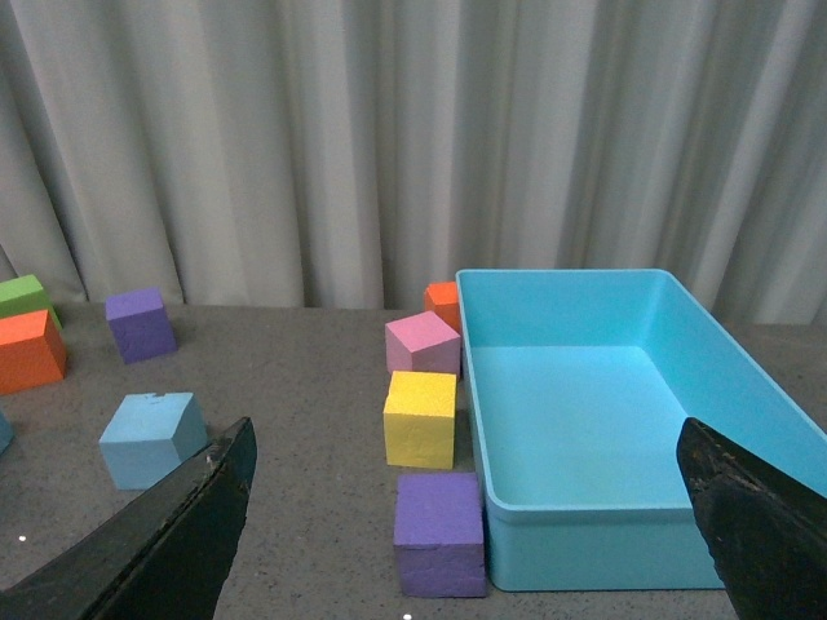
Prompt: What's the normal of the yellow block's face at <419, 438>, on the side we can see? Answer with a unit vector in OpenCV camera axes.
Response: (-0.11, 0.52, -0.85)

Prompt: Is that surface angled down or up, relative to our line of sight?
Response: down

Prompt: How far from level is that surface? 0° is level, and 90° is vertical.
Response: 88 deg

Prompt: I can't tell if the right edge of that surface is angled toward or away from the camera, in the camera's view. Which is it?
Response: toward the camera

